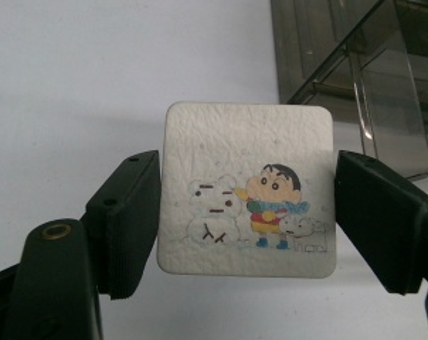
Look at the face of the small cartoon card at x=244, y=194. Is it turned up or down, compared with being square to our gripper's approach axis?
up
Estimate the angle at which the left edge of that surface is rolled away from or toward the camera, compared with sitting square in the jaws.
1 deg away
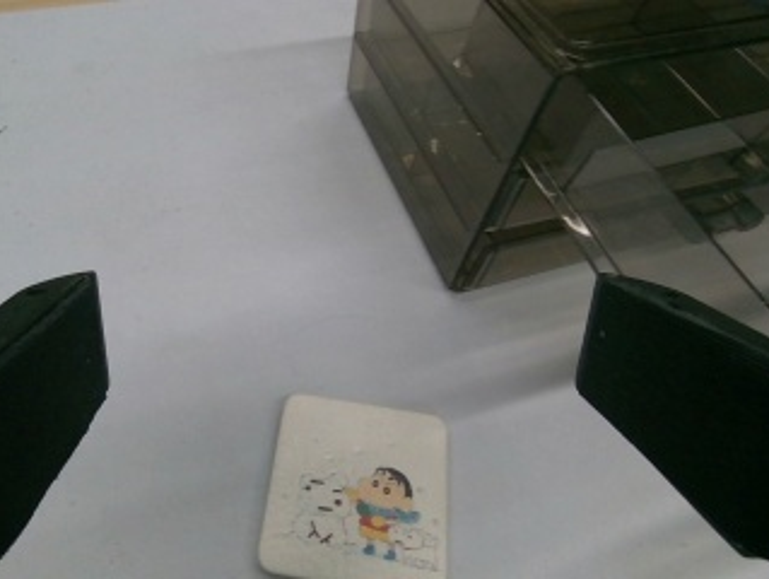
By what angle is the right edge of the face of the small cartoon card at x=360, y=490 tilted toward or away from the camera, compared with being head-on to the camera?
7 deg away
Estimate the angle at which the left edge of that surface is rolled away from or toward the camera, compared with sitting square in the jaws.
1 deg toward
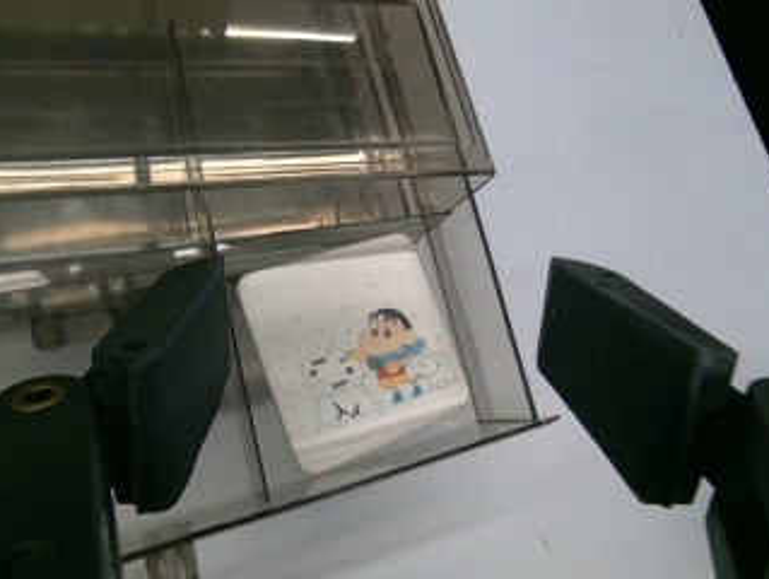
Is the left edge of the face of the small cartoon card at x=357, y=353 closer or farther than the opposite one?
closer
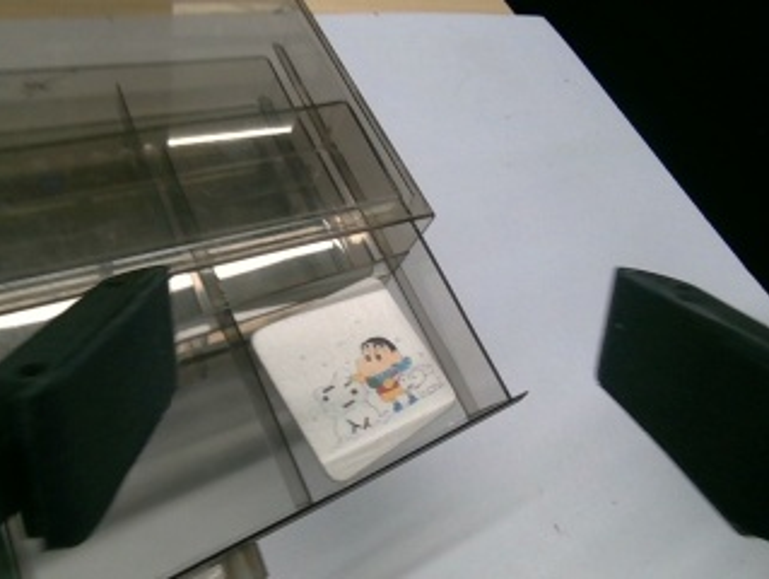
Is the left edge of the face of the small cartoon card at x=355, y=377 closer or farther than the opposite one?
closer
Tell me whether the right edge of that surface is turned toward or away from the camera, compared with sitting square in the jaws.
away
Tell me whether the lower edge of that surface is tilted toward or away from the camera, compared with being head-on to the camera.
toward
